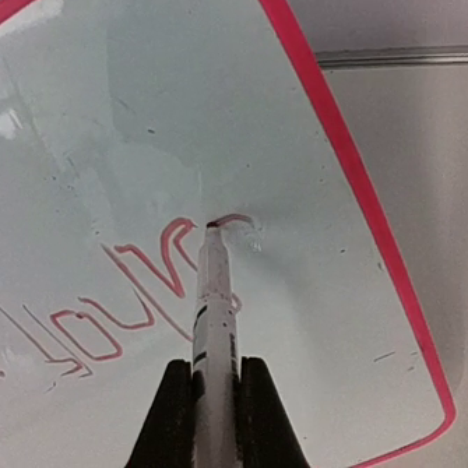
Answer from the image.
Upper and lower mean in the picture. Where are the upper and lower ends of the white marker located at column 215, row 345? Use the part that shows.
column 213, row 222 and column 217, row 467
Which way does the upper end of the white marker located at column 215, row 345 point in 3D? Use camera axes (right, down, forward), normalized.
(-0.05, -0.42, 0.91)
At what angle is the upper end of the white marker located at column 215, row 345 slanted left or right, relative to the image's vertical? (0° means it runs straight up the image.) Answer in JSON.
{"direction": "left", "degrees": 1}
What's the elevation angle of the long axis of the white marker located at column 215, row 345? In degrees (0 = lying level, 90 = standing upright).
35°
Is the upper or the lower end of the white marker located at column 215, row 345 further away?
upper
